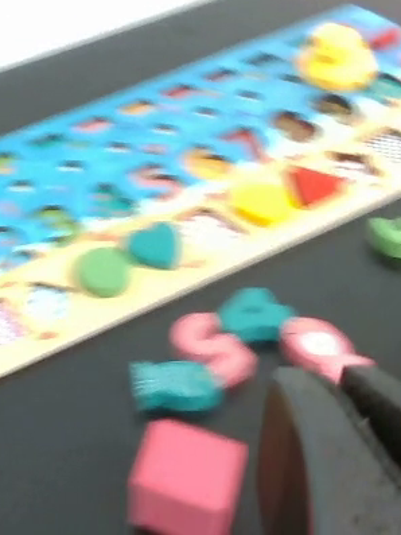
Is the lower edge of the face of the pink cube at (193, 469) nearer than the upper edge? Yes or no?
Yes.
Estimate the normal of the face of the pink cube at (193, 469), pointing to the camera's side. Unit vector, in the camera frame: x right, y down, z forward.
(0.11, -0.72, -0.68)
